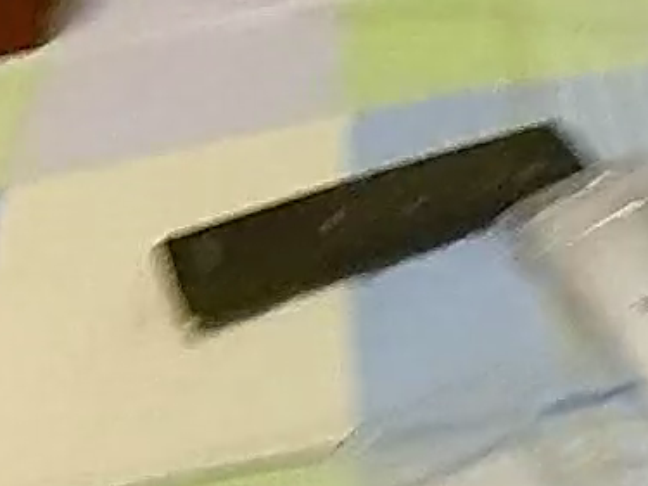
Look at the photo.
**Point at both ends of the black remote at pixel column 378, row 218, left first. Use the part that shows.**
column 177, row 295 and column 582, row 147

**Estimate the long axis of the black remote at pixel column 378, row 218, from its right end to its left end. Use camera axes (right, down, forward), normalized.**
(-0.93, 0.33, -0.16)

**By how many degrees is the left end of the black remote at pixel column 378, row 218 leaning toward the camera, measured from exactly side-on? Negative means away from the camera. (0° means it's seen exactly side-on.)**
12

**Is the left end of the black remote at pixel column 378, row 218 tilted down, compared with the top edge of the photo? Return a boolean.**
true

